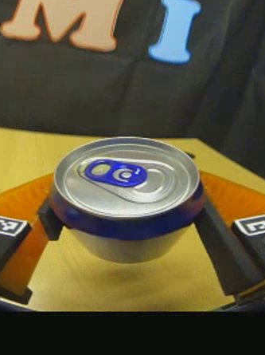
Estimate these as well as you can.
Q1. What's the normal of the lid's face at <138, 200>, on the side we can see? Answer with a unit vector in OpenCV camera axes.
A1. (0.00, -0.60, -0.80)

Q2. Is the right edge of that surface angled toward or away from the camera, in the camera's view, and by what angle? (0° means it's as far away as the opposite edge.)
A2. 1° away

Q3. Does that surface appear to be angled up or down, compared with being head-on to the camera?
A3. up

